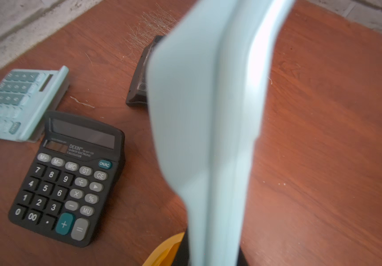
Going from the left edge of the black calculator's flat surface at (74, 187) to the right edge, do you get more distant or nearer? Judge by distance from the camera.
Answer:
Nearer.
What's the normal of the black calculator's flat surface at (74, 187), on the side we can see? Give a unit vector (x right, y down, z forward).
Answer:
(-0.15, -0.24, -0.96)
